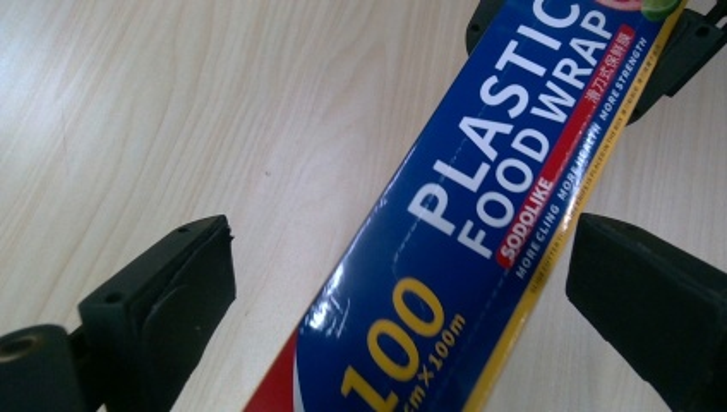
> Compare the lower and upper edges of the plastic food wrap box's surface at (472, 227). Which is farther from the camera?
Upper.
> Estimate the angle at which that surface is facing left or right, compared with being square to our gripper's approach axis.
2 deg left.
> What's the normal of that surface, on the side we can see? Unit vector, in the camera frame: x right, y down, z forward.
[-0.04, -0.24, -0.97]
